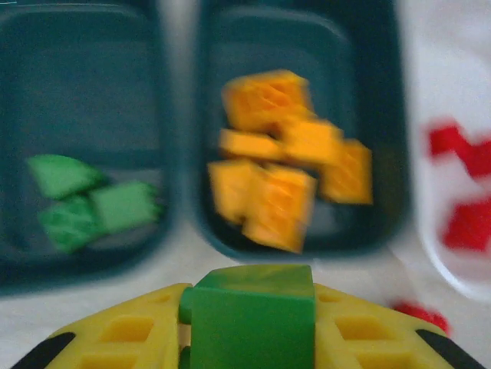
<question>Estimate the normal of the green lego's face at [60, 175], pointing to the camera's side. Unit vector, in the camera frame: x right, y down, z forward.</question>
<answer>(0.11, -0.10, -0.99)</answer>
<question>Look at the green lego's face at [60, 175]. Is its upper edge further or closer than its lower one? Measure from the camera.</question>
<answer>further</answer>
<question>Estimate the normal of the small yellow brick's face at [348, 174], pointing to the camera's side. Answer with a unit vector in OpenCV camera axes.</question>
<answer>(0.13, -0.15, -0.98)</answer>
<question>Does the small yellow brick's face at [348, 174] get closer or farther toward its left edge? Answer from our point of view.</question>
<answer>closer</answer>
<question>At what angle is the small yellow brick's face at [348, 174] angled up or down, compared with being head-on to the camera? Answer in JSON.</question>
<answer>{"direction": "up", "degrees": 11}</answer>
